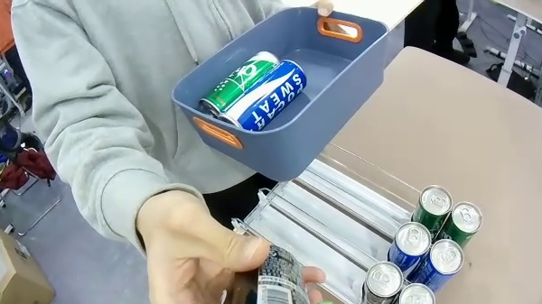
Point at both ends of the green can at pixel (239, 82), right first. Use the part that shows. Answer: (273, 54) and (205, 112)
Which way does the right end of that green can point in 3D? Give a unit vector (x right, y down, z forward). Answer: (0.66, -0.67, 0.34)
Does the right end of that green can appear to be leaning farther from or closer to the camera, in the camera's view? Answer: Farther.
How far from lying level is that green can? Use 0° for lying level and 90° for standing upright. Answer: 3°.
